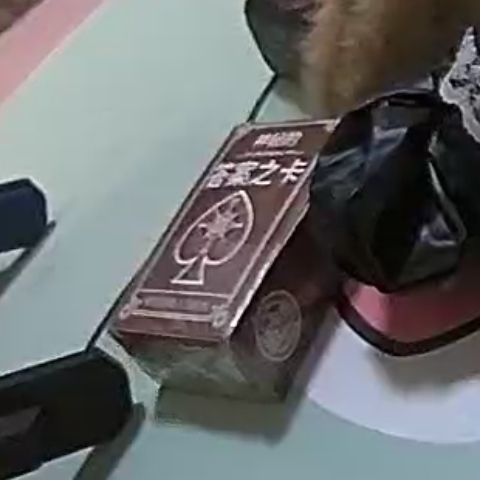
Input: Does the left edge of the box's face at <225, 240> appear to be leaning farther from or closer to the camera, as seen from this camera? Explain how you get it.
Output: Normal (right, down, forward): (-0.54, -0.65, -0.54)
Result: Farther from the camera
